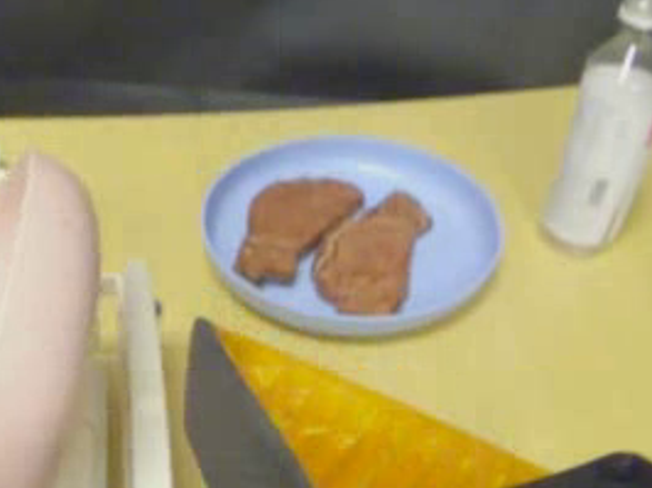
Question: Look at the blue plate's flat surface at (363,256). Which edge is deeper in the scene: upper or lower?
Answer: Upper.

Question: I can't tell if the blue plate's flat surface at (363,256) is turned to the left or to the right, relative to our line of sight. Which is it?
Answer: Right.

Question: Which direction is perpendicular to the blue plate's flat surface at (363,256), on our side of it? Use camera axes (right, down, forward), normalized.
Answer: [0.14, -0.73, -0.67]

